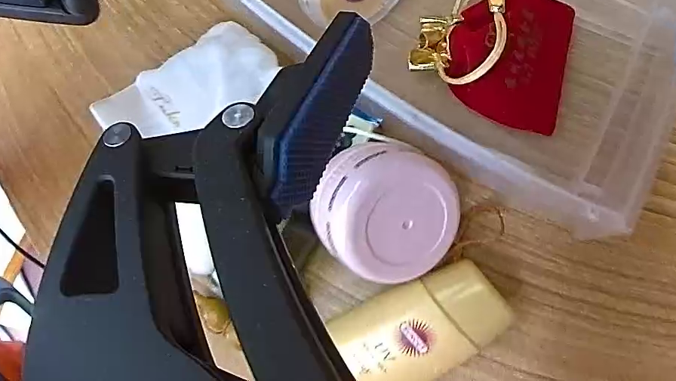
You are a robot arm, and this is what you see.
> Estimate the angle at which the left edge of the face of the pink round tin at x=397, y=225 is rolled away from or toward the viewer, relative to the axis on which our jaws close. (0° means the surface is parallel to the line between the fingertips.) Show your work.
Normal (right, down, forward): (0.41, 0.35, -0.84)
Line between the fingertips: (0.93, 0.12, -0.36)
Result: 46° toward
